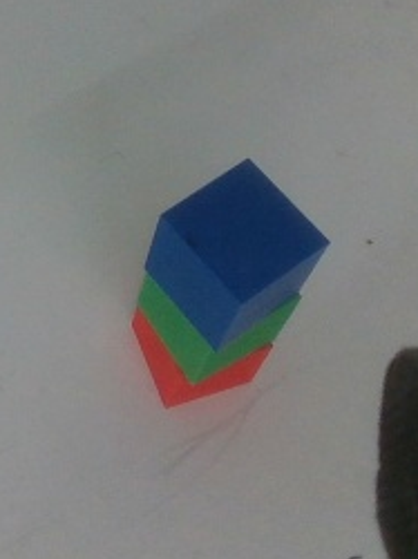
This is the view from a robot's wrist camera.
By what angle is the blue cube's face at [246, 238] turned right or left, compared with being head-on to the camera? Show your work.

Normal (right, down, forward): x=0.05, y=-0.34, z=-0.94
Result: 5 degrees right

